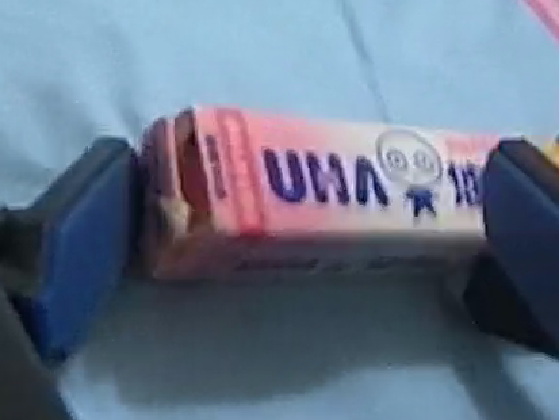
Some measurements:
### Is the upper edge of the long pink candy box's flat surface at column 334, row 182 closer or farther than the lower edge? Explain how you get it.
Normal (right, down, forward): x=0.55, y=-0.28, z=-0.79
Result: farther

